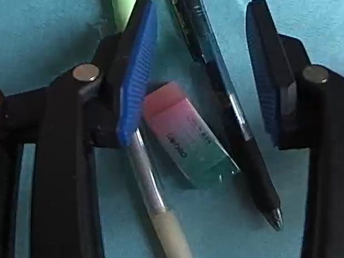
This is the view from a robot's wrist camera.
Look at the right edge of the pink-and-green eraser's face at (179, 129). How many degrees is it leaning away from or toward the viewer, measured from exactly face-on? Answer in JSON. {"direction": "away", "degrees": 1}
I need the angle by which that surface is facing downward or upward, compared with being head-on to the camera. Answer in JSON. {"direction": "none", "degrees": 0}
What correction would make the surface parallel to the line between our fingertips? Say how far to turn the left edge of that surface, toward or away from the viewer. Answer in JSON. {"turn": "away", "degrees": 4}
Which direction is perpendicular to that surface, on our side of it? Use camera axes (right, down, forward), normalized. x=0.00, y=0.01, z=-1.00
